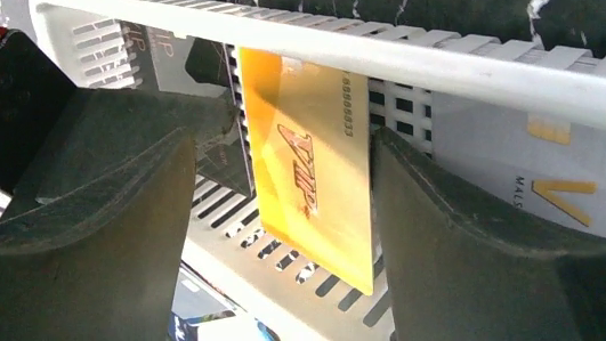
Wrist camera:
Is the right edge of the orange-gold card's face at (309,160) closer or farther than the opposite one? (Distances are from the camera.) closer
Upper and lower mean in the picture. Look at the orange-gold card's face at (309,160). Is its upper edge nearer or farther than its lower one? nearer
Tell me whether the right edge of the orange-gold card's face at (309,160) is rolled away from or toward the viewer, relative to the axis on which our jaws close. toward the viewer
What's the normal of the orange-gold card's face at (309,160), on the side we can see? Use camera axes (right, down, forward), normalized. x=-0.66, y=0.46, z=-0.59
